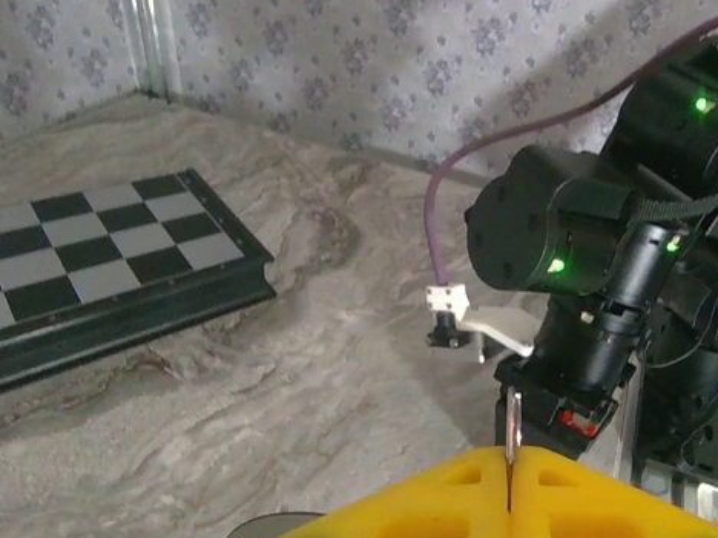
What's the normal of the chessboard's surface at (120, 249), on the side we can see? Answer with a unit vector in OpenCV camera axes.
x=0.03, y=-0.80, z=-0.60
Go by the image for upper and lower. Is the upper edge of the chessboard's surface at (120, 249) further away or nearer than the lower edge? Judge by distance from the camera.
Further away.
